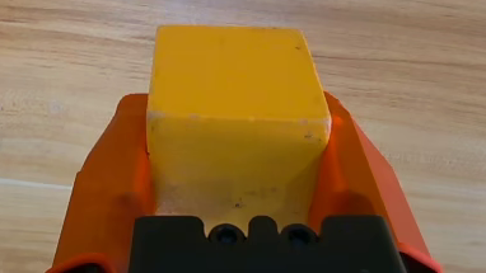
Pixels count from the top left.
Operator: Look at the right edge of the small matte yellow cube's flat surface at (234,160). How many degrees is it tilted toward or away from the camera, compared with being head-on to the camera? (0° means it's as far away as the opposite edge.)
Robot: 3 deg away
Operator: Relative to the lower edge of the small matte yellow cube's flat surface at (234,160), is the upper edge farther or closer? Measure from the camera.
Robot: Closer
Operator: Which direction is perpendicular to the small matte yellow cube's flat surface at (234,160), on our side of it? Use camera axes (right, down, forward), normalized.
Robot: (0.06, 0.59, -0.80)
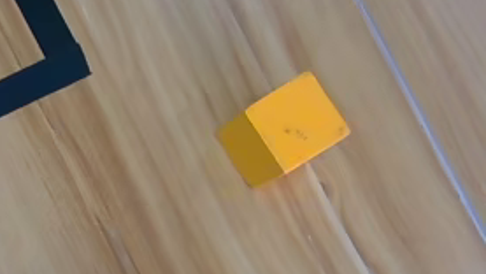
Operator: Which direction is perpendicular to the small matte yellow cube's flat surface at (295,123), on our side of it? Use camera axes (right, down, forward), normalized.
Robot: (0.36, -0.30, -0.89)
